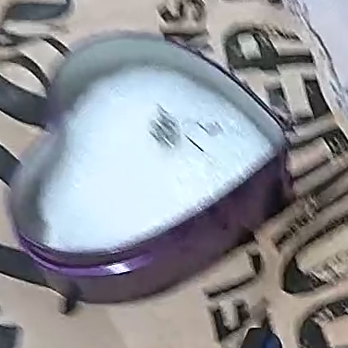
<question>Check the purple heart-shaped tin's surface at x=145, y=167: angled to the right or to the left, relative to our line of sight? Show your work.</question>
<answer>Normal (right, down, forward): (-0.17, -0.59, -0.79)
Result: To the left</answer>
